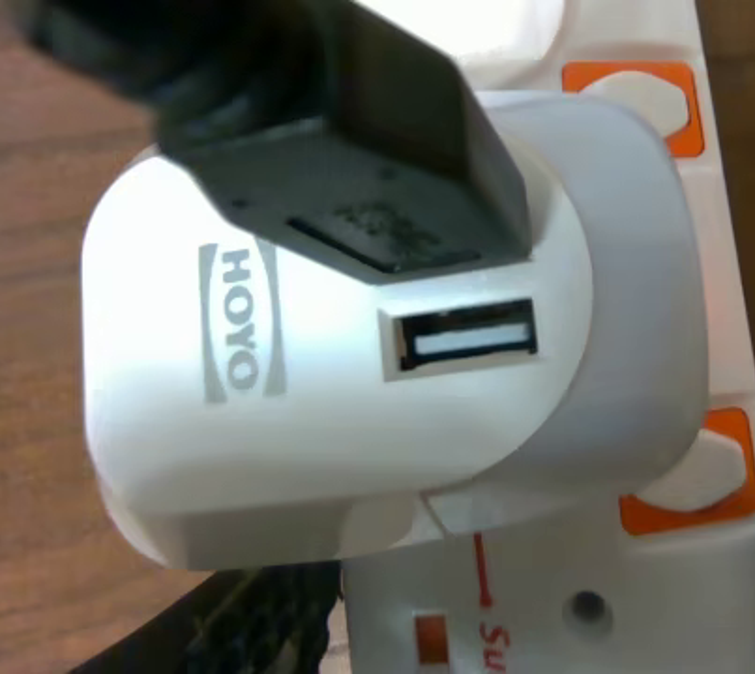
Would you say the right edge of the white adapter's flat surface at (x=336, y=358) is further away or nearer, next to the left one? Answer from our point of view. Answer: nearer
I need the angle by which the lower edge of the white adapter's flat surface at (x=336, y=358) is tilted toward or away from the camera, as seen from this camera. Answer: 1 degree toward
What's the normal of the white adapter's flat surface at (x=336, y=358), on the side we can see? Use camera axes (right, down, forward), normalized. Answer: x=-0.37, y=-0.05, z=-0.93
